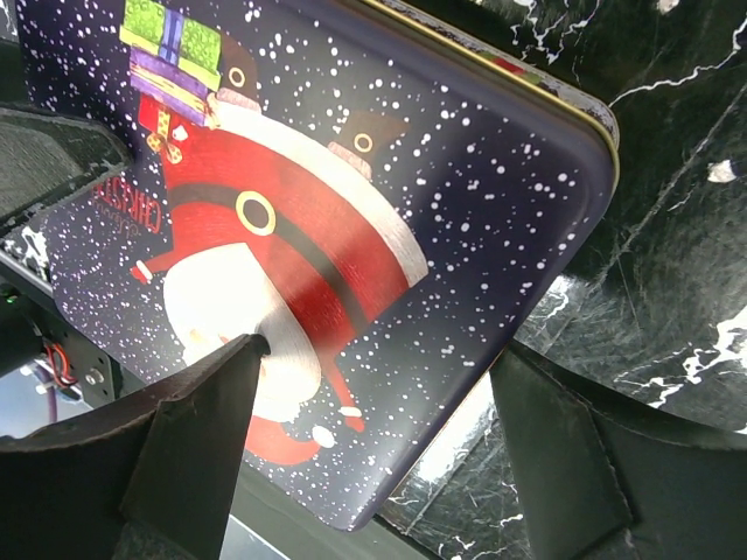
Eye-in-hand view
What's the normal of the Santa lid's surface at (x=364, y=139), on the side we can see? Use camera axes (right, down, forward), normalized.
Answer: (-0.42, 0.42, -0.80)
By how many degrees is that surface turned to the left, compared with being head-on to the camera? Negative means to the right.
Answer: 26
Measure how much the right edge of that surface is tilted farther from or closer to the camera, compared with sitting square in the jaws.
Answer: Closer by 24°
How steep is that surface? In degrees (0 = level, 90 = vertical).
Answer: 2°
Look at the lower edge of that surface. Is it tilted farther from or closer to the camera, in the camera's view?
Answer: Farther
